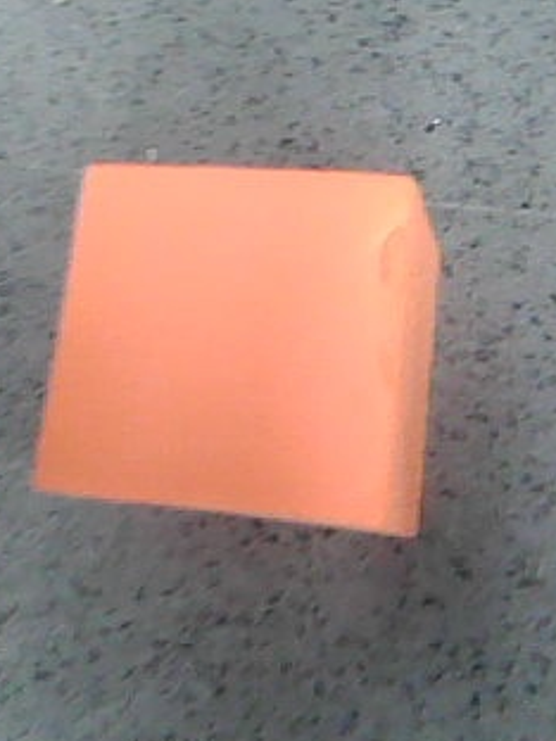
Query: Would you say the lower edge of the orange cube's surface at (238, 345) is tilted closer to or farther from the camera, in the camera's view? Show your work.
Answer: Normal (right, down, forward): x=-0.18, y=-0.16, z=-0.97
Result: closer
